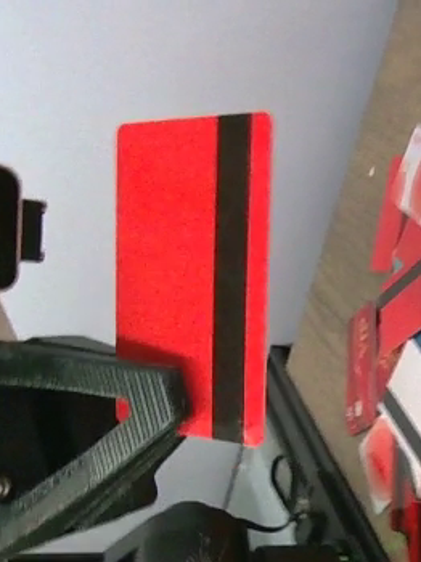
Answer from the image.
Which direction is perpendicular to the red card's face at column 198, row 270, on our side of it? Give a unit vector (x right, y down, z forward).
[-0.63, -0.06, -0.77]
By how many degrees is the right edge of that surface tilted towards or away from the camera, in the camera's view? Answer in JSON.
{"direction": "towards", "degrees": 40}
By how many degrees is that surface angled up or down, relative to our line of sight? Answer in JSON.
{"direction": "up", "degrees": 5}
